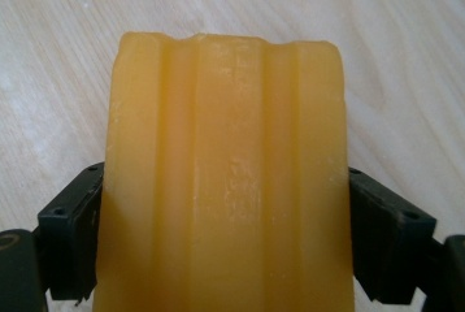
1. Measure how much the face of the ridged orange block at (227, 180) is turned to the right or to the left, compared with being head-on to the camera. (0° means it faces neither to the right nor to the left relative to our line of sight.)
right by 8°
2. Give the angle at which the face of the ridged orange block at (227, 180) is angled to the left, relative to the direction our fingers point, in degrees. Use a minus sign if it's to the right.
0
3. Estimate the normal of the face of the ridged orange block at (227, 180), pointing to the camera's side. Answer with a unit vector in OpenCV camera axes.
[0.15, -0.16, -0.98]
